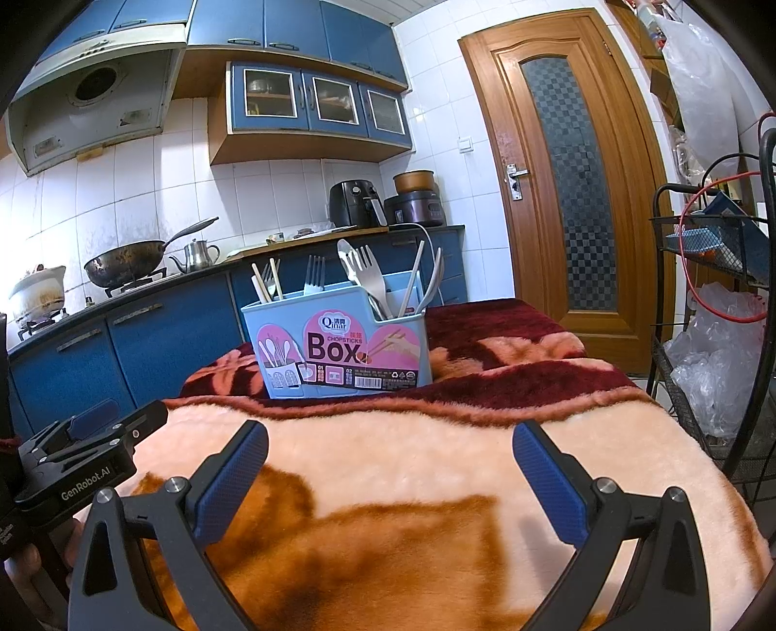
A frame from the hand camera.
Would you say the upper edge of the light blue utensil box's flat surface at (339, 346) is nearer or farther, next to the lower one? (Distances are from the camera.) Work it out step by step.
Normal (right, down, forward): (-0.10, 0.24, -0.97)
Result: nearer
